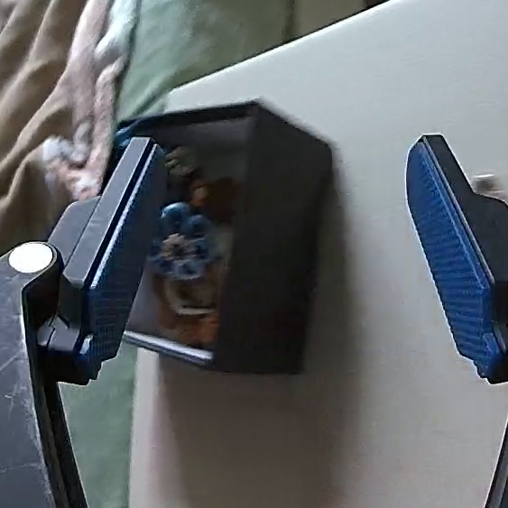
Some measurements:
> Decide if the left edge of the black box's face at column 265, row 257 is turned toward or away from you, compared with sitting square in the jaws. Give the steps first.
Normal (right, down, forward): [0.75, 0.07, -0.66]
Line between the fingertips: [1.00, 0.01, -0.04]
Result: toward me
